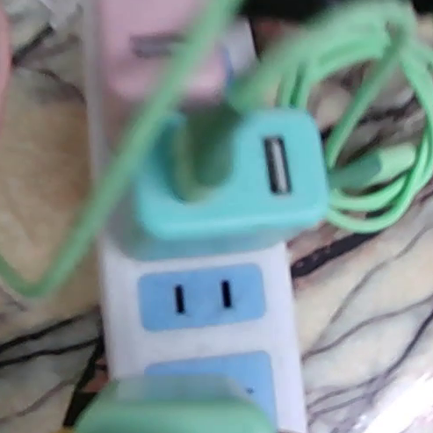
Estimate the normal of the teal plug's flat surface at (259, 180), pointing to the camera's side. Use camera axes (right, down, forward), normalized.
x=0.27, y=-0.27, z=-0.92
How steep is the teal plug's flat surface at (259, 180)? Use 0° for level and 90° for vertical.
7 degrees.
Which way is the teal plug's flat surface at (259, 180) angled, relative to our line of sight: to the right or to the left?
Right.
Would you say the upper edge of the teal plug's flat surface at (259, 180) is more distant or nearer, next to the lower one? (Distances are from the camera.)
More distant.
